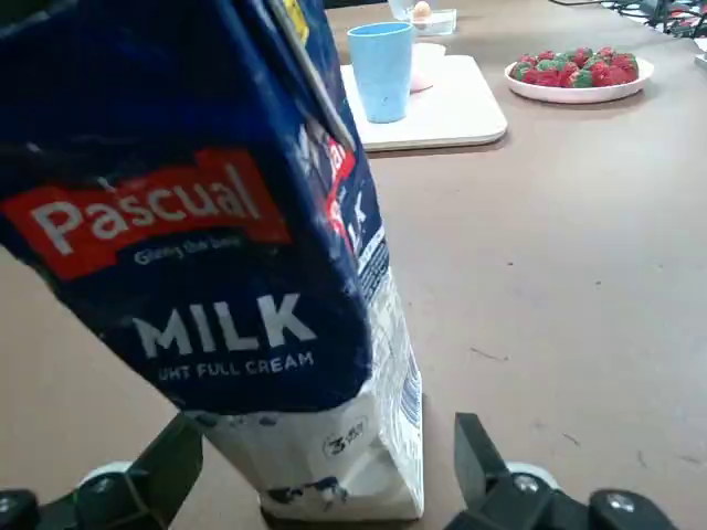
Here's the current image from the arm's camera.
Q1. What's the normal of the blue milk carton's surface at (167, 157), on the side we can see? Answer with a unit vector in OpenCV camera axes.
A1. (0.03, 0.58, -0.81)

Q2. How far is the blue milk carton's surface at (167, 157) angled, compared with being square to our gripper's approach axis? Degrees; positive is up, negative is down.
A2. -29

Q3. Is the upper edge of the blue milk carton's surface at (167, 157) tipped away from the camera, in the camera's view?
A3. no

